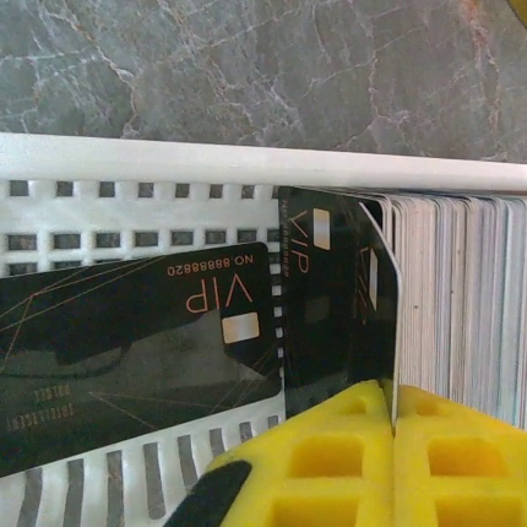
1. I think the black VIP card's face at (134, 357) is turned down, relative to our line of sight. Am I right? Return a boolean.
True
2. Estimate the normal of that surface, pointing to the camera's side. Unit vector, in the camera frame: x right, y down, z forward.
x=0.26, y=0.22, z=-0.94
